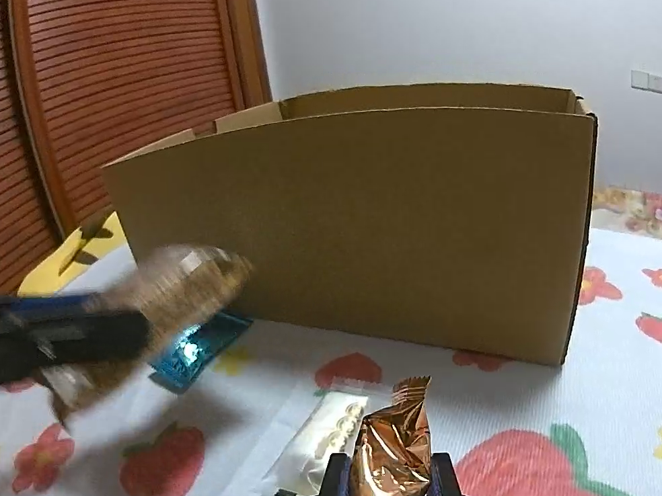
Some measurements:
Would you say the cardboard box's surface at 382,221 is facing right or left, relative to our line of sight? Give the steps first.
Normal (right, down, forward): x=-0.45, y=0.47, z=-0.76
Result: Left
